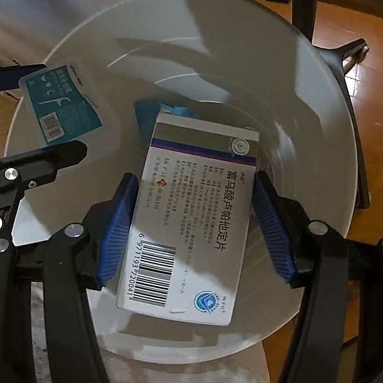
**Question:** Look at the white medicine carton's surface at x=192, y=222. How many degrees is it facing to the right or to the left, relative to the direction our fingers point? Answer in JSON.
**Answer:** {"direction": "right", "degrees": 10}

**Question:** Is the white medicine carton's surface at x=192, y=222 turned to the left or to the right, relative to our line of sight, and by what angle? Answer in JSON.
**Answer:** {"direction": "right", "degrees": 7}

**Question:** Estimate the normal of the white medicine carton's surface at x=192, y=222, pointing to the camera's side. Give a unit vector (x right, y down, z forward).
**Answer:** x=0.11, y=-0.20, z=-0.97

